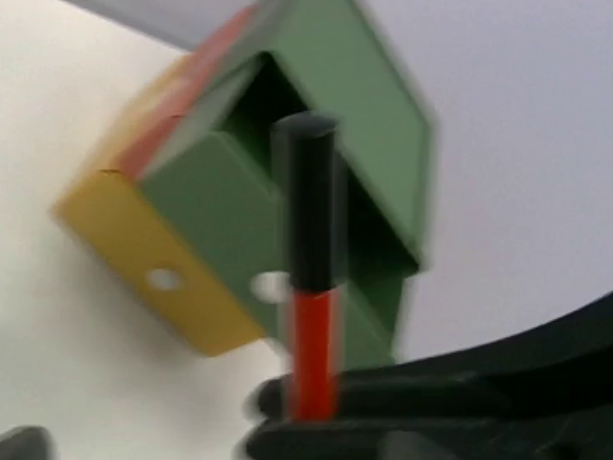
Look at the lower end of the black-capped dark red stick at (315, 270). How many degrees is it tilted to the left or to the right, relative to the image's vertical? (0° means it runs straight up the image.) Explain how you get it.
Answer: Ends: lower (316, 419); upper (313, 112)
Result: 0°
